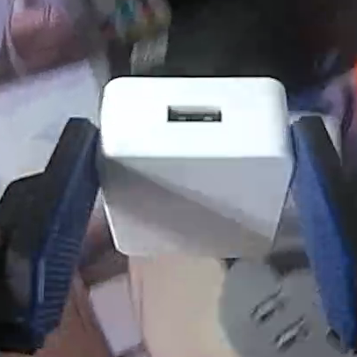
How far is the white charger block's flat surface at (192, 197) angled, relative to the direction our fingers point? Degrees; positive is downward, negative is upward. 21
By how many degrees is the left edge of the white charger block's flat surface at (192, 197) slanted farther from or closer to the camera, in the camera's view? farther by 2°
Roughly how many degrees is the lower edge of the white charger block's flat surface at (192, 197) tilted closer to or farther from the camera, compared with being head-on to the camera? farther by 58°
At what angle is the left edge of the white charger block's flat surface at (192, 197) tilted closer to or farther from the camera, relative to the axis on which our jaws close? farther by 1°
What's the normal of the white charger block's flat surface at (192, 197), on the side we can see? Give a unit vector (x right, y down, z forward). [-0.03, 0.83, -0.56]
